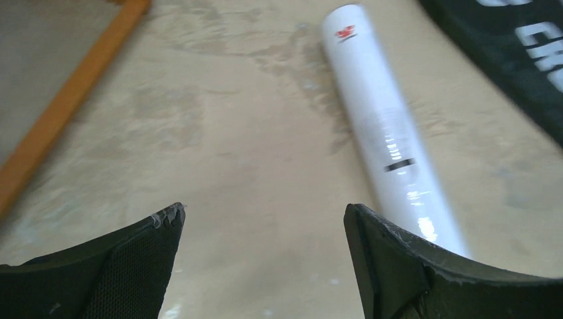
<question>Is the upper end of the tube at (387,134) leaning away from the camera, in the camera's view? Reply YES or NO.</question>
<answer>YES</answer>
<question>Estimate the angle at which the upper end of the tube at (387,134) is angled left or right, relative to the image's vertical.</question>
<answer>22 degrees left.</answer>
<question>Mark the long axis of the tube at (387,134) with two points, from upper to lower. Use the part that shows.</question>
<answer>(336,8) and (439,265)</answer>
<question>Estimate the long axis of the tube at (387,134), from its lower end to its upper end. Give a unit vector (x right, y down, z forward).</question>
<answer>(-0.24, -0.91, 0.33)</answer>
